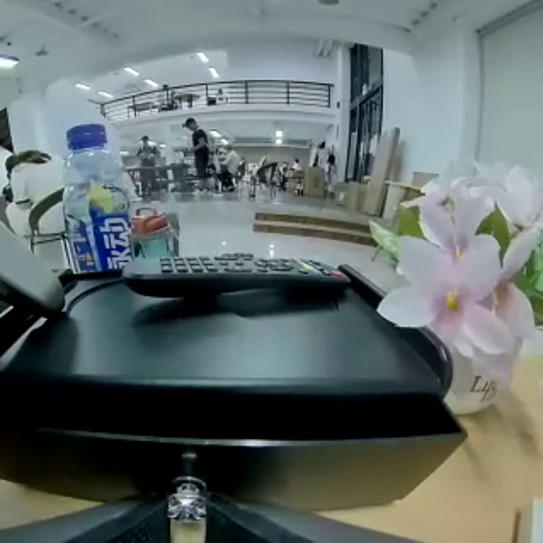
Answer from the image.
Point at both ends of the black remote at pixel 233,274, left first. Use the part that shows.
124,280 and 348,276
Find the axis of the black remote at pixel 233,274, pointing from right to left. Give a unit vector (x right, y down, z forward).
x=-0.91, y=-0.01, z=-0.41
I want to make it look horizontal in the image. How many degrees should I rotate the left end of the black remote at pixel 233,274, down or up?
Turn it up by 1 deg.
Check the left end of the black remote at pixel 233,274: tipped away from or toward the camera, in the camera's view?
Toward.
